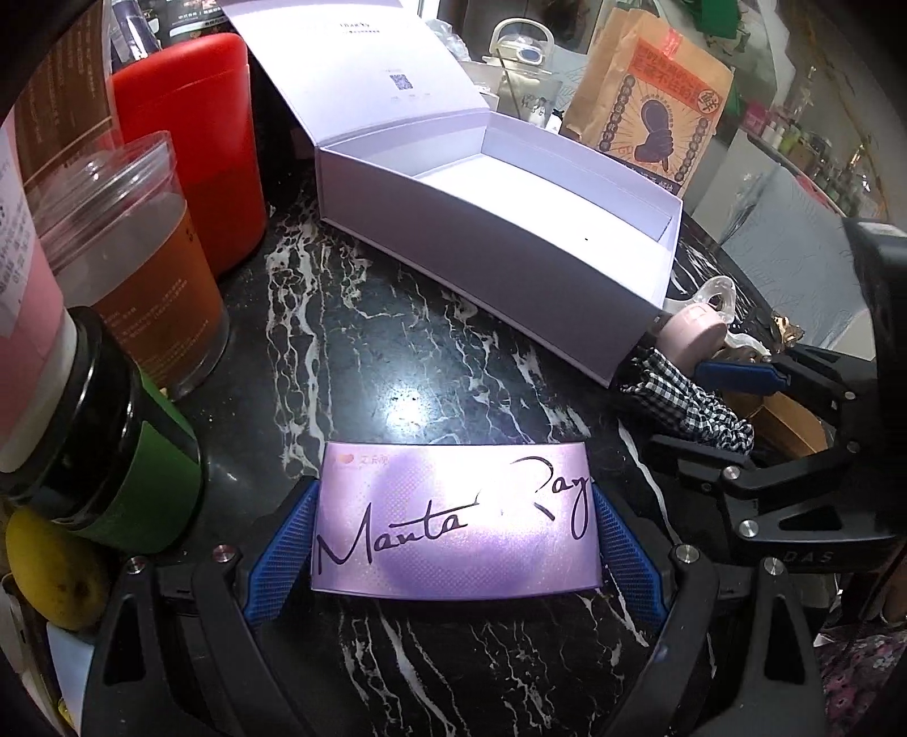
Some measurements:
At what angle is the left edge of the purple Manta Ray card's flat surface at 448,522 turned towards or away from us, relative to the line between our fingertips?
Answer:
0 degrees
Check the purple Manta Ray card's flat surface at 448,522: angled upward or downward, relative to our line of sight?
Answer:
up
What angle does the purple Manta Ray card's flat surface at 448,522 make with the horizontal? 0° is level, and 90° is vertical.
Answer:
8 degrees
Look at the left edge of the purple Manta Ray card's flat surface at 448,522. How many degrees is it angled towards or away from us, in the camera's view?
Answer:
0 degrees
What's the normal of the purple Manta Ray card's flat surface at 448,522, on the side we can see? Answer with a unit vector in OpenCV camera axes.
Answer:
x=0.02, y=-0.57, z=-0.82
